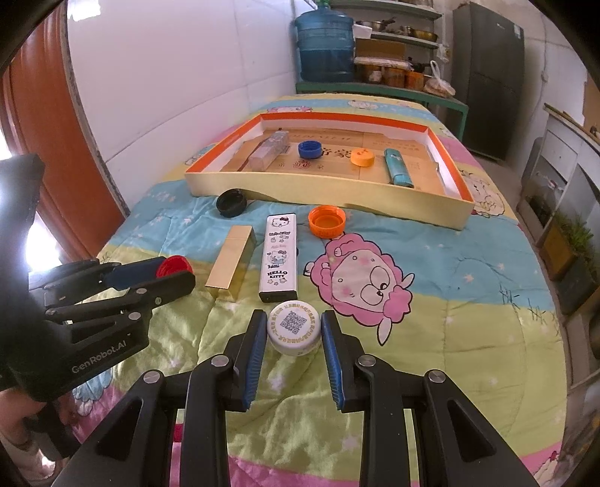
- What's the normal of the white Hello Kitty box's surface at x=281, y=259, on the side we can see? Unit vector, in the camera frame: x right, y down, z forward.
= x=-0.10, y=-0.68, z=-0.72
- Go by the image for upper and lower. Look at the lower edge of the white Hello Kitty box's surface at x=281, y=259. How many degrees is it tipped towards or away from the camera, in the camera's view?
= Towards by 40 degrees
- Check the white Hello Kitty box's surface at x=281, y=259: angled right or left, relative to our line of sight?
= Left
